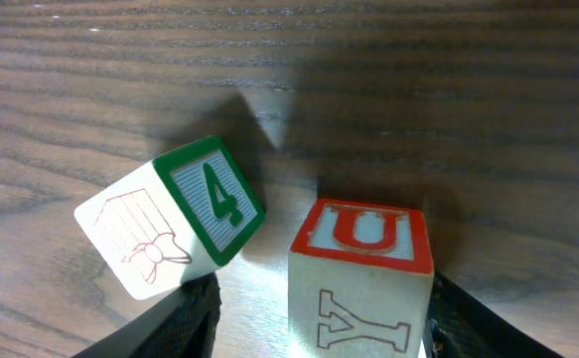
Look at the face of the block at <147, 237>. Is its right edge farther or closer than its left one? closer
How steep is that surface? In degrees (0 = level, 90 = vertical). 2 degrees
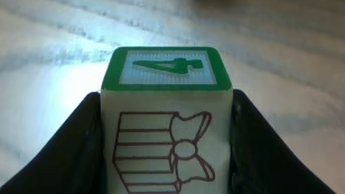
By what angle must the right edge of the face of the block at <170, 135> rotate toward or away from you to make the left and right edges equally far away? turn it toward me by 1 degree
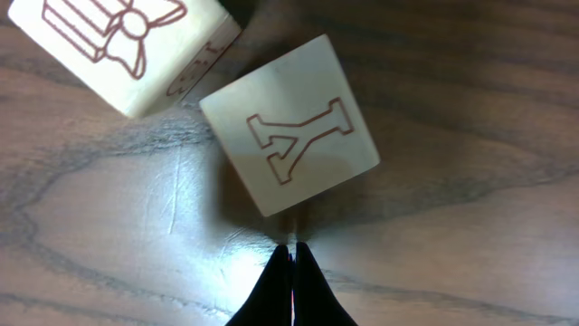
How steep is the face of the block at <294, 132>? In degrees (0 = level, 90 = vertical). 2 degrees
